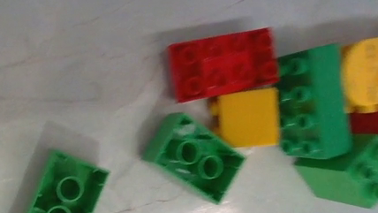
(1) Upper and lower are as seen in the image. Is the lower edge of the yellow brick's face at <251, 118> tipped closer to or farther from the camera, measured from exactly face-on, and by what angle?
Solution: 4 degrees farther
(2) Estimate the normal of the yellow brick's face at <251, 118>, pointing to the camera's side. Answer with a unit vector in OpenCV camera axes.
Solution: (-0.20, 0.04, -0.98)
